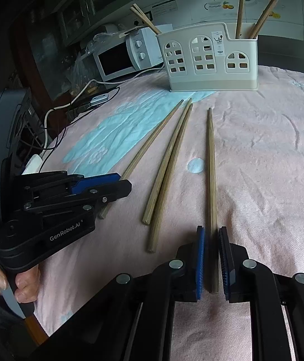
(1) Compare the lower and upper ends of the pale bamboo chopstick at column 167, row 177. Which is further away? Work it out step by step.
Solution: Ends: lower column 149, row 252; upper column 191, row 103
Axis, upper to lower (right, down, forward): x=-0.27, y=0.78, z=-0.57
Result: the upper end
